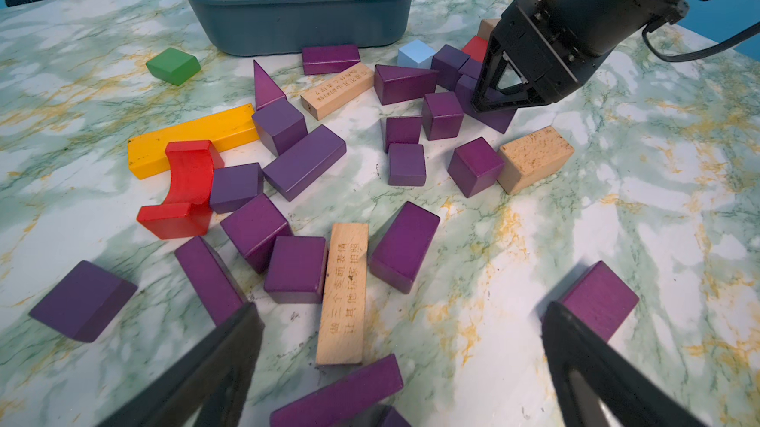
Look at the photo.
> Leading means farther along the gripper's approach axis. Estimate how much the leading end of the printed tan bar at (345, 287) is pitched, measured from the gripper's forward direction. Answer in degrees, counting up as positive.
25
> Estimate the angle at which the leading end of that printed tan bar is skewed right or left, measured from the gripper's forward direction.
Right by 1 deg.
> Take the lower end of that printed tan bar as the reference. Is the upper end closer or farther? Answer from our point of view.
Farther.
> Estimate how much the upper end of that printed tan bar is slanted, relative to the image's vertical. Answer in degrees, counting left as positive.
-6
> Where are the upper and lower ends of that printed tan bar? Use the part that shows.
(352, 222) and (338, 365)
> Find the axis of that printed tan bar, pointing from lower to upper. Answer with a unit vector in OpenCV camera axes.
(0.03, -0.89, 0.46)
